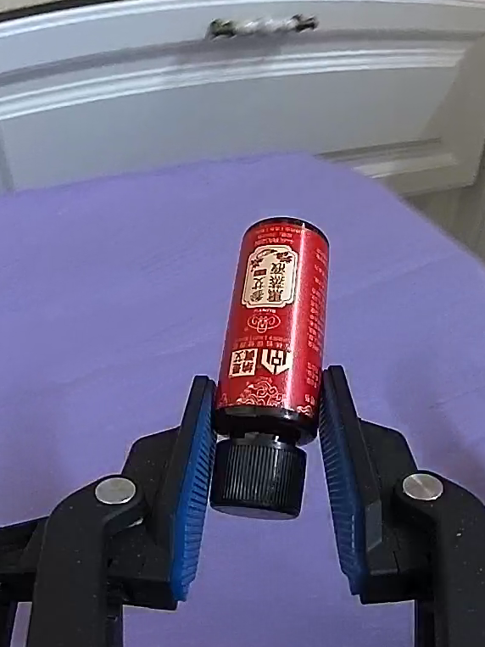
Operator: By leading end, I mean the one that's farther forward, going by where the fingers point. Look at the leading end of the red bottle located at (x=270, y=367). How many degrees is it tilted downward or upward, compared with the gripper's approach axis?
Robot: up by 47°
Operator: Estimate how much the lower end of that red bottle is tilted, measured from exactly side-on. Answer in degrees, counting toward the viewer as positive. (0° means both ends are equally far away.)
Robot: 17
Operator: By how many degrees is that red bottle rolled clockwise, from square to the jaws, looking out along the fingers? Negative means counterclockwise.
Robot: 7
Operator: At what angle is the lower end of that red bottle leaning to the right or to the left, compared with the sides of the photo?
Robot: left by 5°
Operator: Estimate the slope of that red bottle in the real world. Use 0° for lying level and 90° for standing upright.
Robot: 24°
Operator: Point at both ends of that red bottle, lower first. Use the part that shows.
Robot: (x=257, y=516) and (x=282, y=217)
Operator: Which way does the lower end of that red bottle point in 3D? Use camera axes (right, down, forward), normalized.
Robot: [-0.10, 0.93, -0.34]
